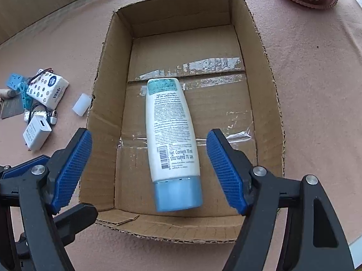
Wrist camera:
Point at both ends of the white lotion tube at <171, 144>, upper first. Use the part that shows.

<161, 77> and <179, 210>

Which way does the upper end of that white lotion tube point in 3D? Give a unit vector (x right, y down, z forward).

[-0.16, -0.92, 0.35]

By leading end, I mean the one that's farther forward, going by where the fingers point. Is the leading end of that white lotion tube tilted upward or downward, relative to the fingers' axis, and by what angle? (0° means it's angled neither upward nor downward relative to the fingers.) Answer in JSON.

{"direction": "up", "degrees": 37}

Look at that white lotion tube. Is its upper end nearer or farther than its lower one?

Farther.

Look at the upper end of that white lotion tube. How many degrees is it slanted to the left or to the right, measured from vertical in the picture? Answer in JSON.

{"direction": "left", "degrees": 8}

